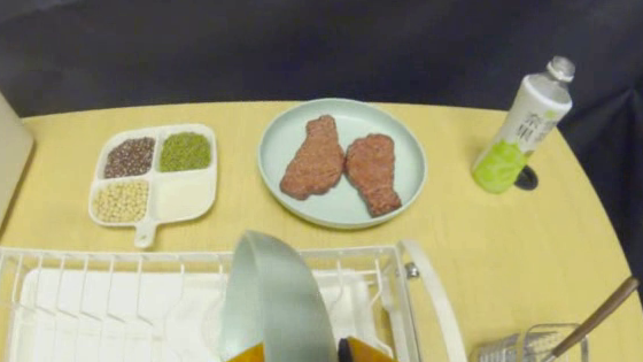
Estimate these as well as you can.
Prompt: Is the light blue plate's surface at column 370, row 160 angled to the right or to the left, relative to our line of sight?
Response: to the right

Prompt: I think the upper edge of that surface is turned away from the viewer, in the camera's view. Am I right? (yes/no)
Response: yes

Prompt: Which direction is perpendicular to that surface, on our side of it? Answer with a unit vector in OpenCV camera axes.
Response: (0.10, -0.62, -0.78)

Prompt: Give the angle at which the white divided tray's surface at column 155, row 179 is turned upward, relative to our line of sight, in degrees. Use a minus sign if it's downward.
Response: 42

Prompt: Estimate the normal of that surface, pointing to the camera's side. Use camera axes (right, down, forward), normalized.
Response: (0.11, -0.65, -0.75)

